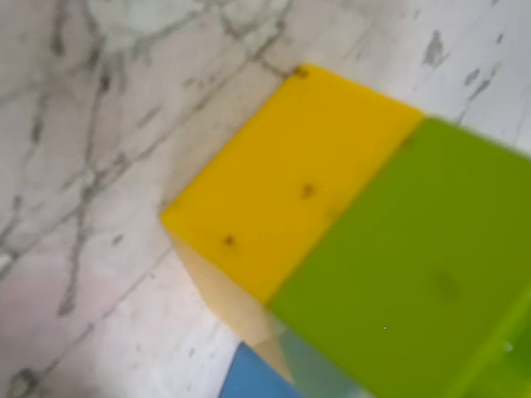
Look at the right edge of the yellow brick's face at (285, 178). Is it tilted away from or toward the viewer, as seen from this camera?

Toward.

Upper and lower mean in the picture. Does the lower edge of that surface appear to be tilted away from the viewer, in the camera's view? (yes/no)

No.

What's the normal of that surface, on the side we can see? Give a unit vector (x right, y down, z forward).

x=-0.17, y=-0.54, z=-0.83

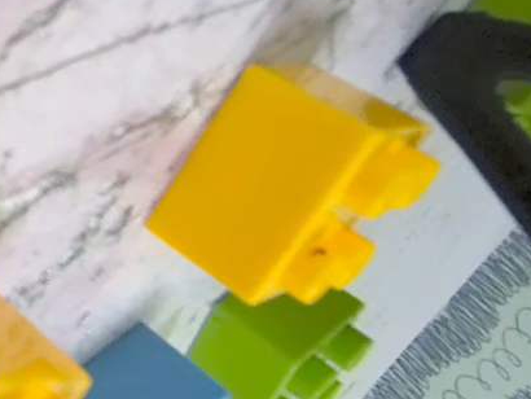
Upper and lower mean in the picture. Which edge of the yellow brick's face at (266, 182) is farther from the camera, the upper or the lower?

Lower.

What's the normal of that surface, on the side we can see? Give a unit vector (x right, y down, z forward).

x=-0.06, y=0.30, z=-0.95

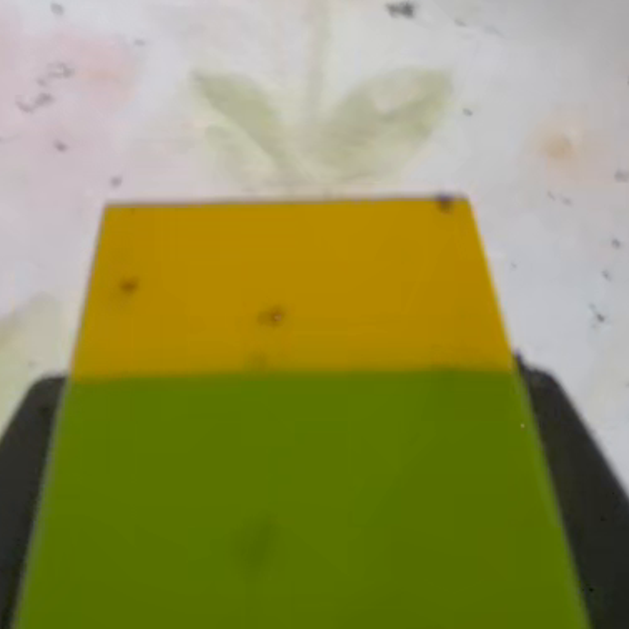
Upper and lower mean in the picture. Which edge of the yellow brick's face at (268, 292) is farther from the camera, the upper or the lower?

Upper.

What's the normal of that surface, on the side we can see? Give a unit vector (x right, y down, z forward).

x=0.01, y=-0.70, z=-0.71

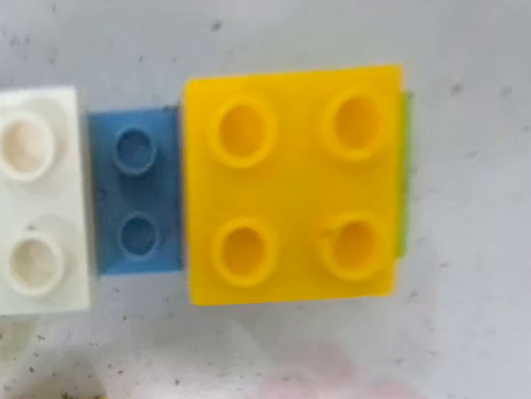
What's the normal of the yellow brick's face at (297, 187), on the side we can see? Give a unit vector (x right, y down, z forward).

x=0.13, y=0.04, z=-0.99

